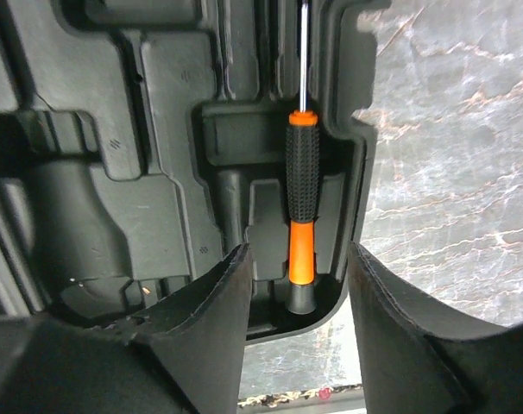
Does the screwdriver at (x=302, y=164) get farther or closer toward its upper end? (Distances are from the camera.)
closer

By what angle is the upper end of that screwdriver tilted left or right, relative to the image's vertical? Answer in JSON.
{"direction": "right", "degrees": 1}

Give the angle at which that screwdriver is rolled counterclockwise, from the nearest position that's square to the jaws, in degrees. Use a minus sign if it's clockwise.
-1

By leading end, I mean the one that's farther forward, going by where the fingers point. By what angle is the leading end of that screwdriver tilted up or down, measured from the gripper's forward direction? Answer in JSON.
{"direction": "up", "degrees": 65}

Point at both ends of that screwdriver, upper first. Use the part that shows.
(x=304, y=0) and (x=300, y=314)

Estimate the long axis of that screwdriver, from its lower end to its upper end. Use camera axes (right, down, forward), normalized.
(-0.04, -0.90, -0.43)

